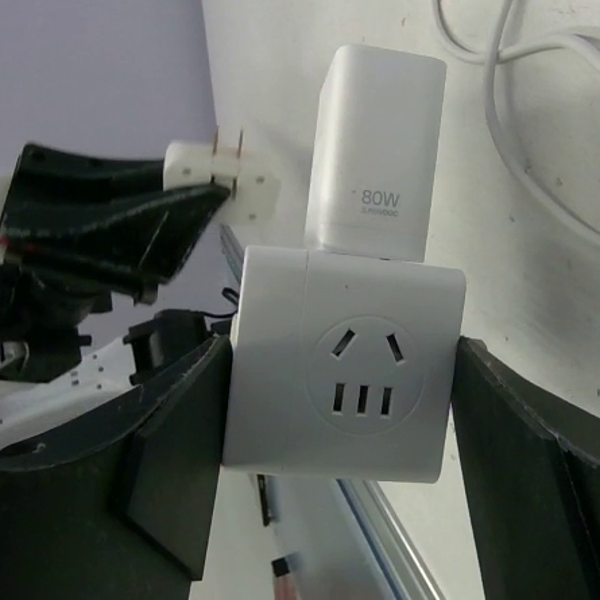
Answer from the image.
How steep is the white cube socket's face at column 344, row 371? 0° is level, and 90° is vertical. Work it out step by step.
Normal (right, down, forward): [0.00, 0.06, -1.00]
Up: [-0.95, 0.19, -0.25]
Result: 75°
